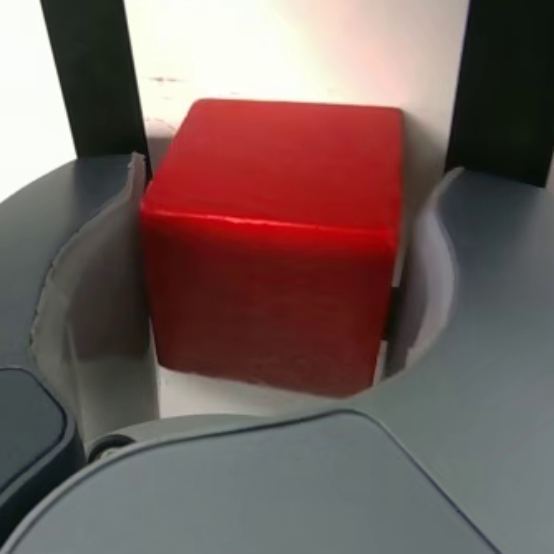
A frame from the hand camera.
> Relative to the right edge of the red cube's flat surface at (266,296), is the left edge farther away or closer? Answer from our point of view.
Farther away
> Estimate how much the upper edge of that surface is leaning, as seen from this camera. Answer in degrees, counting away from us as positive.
-41
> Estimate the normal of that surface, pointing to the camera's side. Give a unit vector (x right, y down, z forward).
(-0.15, 0.63, -0.77)
